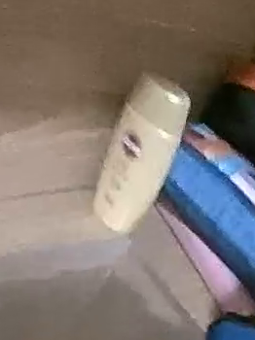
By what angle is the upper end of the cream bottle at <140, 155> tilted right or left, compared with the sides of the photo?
right by 20°
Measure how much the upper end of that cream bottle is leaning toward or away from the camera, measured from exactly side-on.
toward the camera by 24°
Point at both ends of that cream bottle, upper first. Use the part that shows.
<166, 79> and <110, 230>
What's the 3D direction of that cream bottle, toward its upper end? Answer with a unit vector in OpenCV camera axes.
[0.35, -0.84, -0.42]
